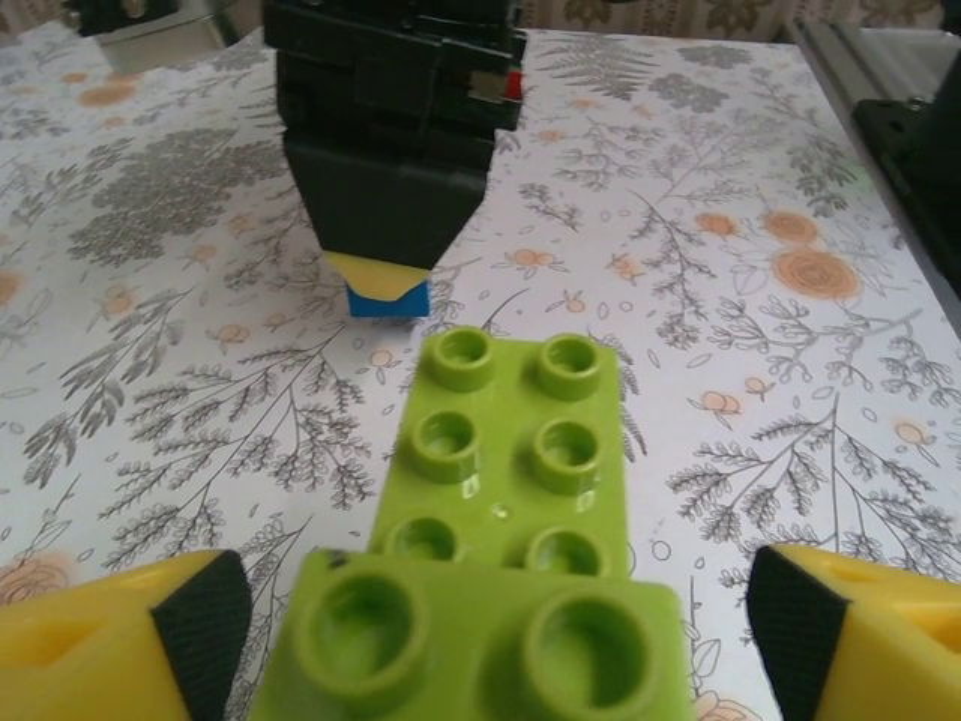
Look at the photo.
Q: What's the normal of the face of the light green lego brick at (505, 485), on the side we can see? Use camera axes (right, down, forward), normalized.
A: x=0.01, y=-0.66, z=-0.75
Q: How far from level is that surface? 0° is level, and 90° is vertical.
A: 4°
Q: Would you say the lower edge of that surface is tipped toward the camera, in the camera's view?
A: Yes
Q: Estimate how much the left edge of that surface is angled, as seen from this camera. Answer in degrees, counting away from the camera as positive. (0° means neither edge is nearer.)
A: -3
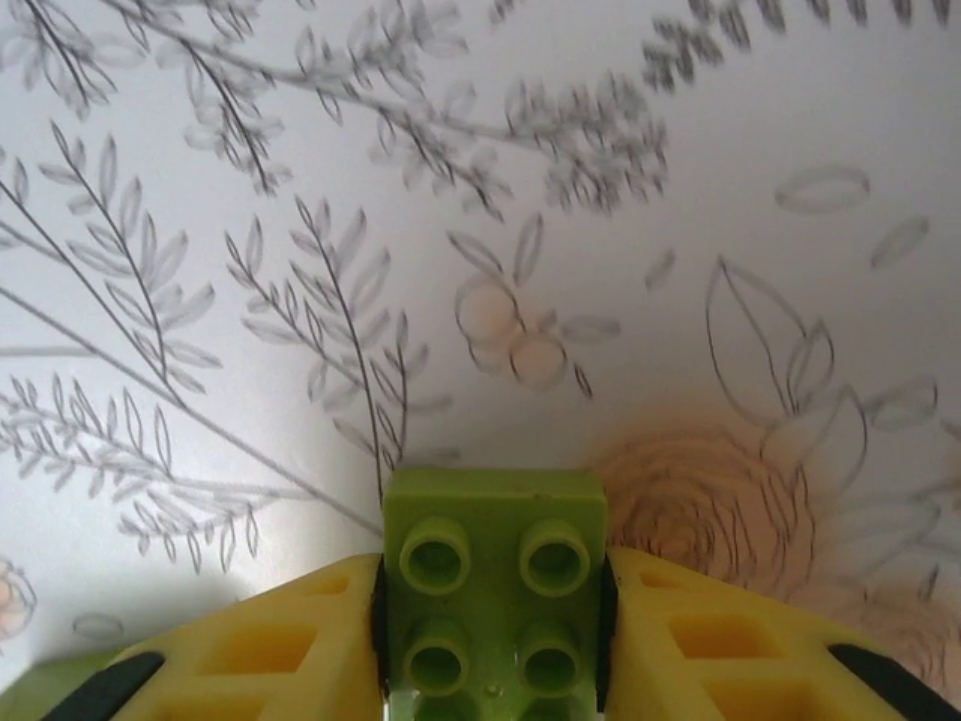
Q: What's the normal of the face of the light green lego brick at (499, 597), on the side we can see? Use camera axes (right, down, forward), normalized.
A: x=-0.01, y=0.15, z=-0.99
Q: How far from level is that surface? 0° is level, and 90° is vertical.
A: 3°
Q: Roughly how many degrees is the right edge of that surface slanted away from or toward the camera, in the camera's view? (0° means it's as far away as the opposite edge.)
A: 2° away
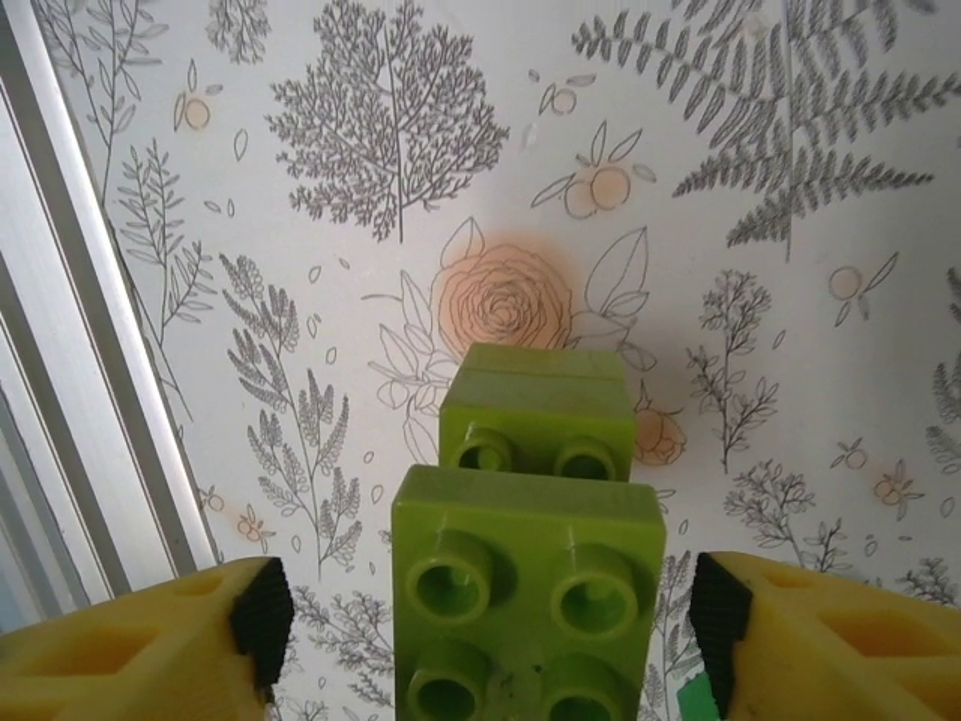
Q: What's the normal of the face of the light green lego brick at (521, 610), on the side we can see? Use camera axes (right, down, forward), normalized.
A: x=-0.10, y=0.28, z=-0.96
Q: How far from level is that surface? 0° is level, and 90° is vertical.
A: 2°
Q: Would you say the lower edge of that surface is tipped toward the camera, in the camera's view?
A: No
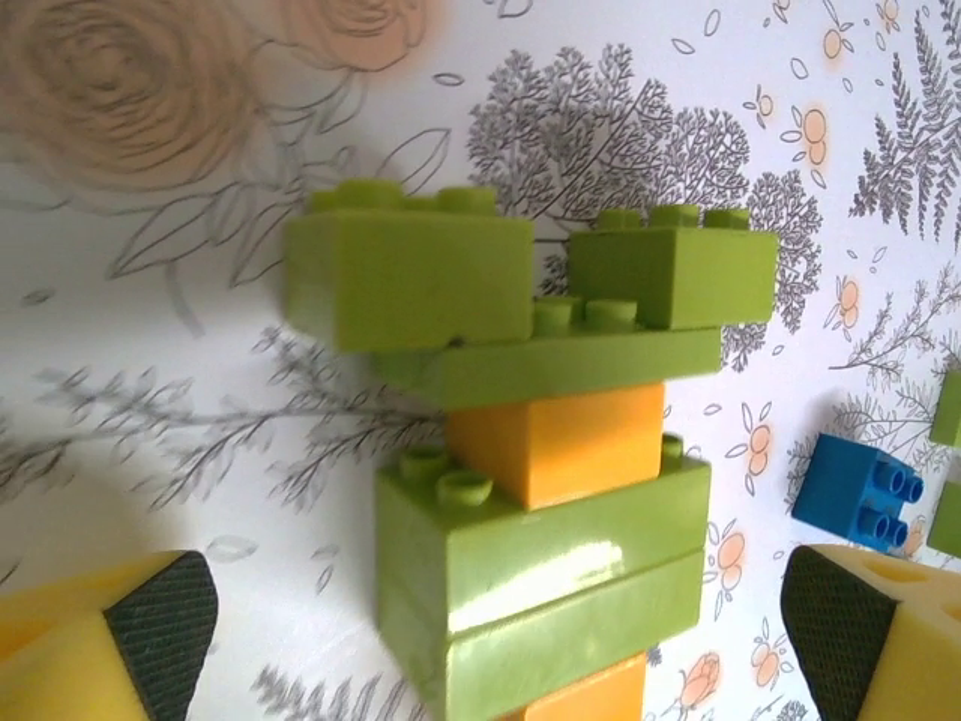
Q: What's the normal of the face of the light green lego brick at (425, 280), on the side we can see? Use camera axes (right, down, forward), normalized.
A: x=0.50, y=0.14, z=-0.86
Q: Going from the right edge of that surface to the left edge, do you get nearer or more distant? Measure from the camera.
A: Nearer
